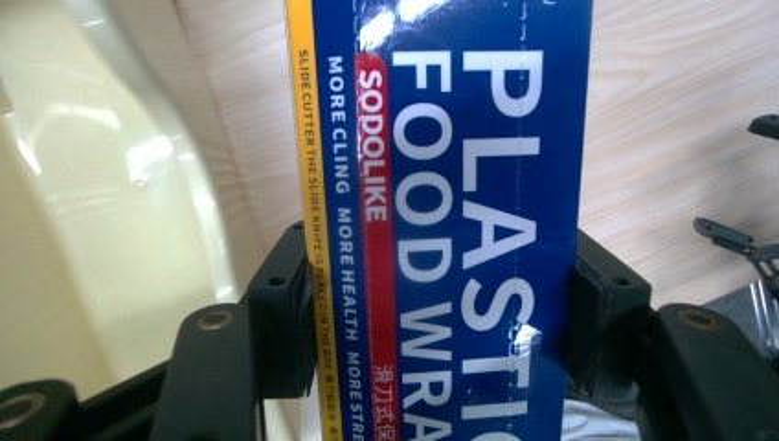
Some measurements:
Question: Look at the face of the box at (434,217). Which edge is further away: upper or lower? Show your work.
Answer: Normal (right, down, forward): x=0.05, y=0.23, z=-0.97
Result: Lower.

